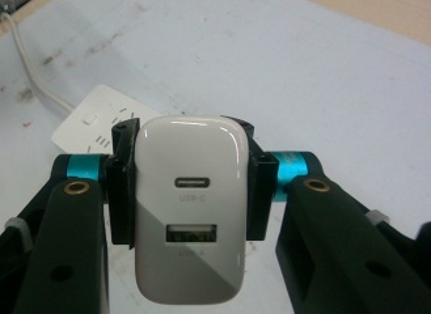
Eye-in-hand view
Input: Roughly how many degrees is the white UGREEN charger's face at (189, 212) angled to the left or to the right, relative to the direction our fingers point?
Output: To the left by 3 degrees.
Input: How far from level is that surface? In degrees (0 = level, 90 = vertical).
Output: 34 degrees.
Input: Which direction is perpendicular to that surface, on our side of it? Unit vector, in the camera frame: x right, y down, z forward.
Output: x=0.15, y=0.06, z=-0.99
